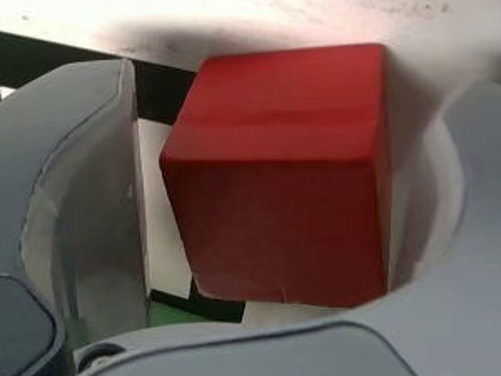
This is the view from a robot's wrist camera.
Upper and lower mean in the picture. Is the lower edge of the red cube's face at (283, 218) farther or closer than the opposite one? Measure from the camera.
farther
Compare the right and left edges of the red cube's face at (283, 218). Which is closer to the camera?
the right edge
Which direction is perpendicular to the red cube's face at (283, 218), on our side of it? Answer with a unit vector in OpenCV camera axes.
x=-0.18, y=0.62, z=-0.76
